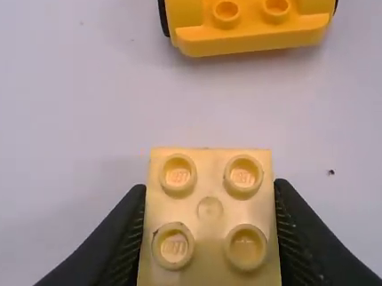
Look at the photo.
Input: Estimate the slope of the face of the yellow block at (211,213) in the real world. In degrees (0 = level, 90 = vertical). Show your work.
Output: Normal (right, down, forward): (-0.07, -0.35, -0.93)
Up: (-0.10, -0.34, -0.93)
Result: 2°
